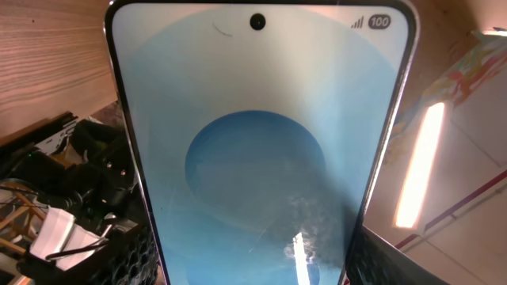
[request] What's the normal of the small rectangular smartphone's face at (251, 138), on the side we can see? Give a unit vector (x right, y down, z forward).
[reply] (-0.04, 0.42, -0.91)
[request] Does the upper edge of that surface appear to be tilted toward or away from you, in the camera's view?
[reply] toward
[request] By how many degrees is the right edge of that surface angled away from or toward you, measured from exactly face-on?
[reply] toward by 3 deg
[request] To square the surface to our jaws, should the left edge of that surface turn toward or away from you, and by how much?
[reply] turn it toward me by 2 deg
